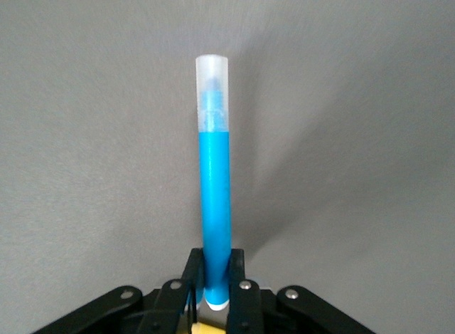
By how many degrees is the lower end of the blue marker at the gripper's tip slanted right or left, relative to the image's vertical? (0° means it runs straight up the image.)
Right by 1 degree.
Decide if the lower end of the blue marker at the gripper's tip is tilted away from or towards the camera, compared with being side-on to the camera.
Away.
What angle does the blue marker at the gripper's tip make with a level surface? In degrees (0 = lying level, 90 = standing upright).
2 degrees.
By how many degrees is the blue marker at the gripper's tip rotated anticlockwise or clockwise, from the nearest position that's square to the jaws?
0 degrees.
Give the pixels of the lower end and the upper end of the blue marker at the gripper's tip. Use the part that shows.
(217,310) and (211,55)
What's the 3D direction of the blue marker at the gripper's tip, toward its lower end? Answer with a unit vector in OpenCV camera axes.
x=0.02, y=0.99, z=0.14
